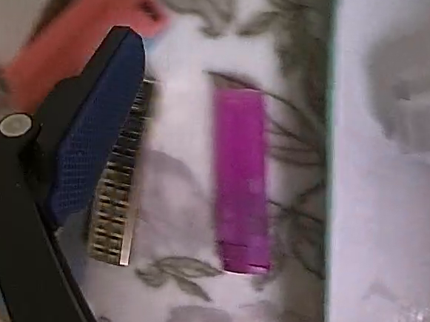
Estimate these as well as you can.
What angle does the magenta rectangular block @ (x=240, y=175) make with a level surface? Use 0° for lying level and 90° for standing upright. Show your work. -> Ends: lower (x=242, y=275); upper (x=241, y=74)
Axis, upper to lower (right, down, forward): x=-0.02, y=0.99, z=0.11
Up: x=-0.06, y=0.14, z=-0.99
Result: 1 degree
